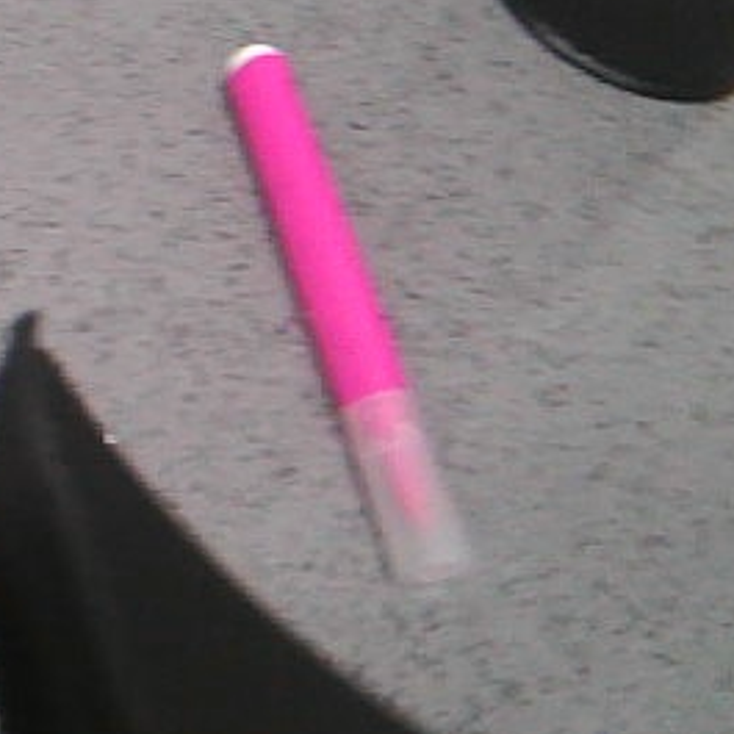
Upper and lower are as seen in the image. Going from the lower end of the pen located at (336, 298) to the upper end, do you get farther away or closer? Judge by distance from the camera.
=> farther away
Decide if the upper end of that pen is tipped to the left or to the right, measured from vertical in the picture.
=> left
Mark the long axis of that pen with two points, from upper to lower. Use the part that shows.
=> (249, 46) and (433, 579)
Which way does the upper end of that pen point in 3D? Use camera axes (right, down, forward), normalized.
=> (-0.27, -0.88, 0.39)
